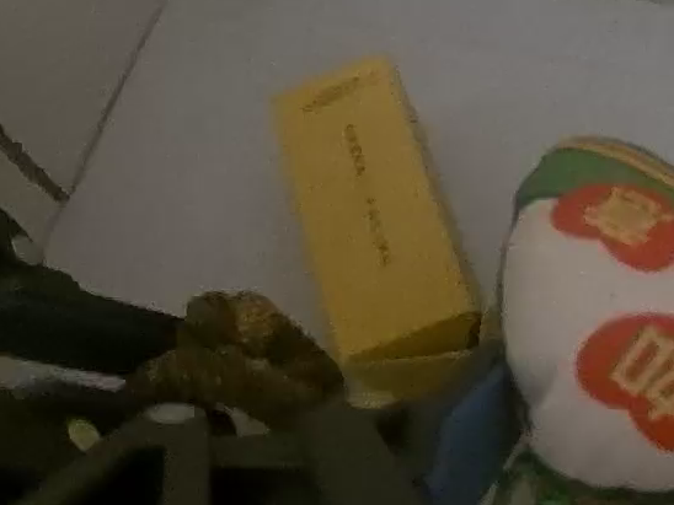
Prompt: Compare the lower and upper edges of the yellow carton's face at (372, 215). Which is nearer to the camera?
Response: Lower.

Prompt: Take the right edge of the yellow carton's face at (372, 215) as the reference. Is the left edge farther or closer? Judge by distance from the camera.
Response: Farther.

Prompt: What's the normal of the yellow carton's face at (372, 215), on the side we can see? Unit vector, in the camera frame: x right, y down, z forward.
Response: [-0.34, -0.36, -0.87]

